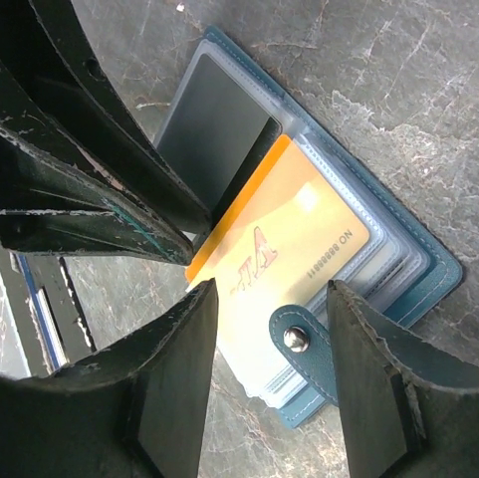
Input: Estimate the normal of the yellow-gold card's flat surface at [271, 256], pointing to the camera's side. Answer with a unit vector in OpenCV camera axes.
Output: [-0.72, 0.04, -0.70]
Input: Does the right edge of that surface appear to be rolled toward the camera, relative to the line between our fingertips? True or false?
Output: True.
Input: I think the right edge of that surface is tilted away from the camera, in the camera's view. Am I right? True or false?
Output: False.
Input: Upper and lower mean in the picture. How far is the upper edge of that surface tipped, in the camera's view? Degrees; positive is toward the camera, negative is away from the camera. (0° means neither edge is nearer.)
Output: 6
